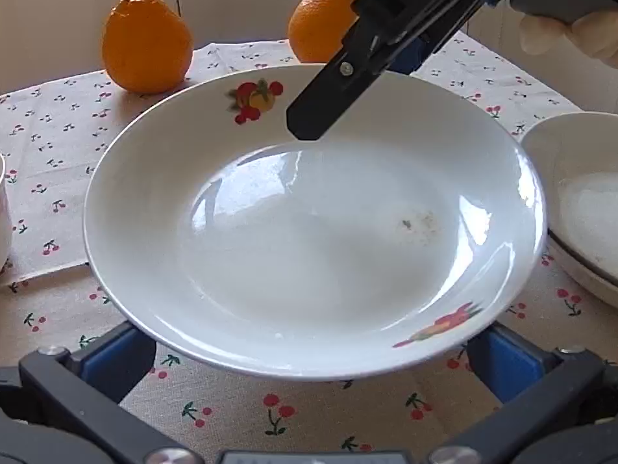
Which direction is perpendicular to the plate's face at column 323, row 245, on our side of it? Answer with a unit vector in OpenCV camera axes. x=-0.01, y=-0.69, z=-0.73
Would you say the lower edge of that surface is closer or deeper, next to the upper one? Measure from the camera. Closer.
